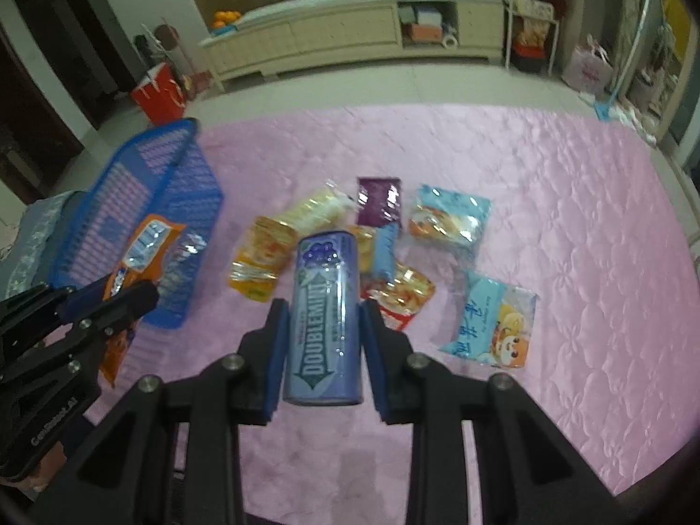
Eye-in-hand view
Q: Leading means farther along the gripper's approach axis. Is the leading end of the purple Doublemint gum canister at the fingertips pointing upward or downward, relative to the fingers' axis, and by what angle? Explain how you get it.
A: Ends: upper column 330, row 230; lower column 318, row 406
Axis, lower to upper (right, down, forward): [0.01, -0.82, 0.57]
Fingers: [-0.09, -0.36, 0.93]
Result: up by 35°
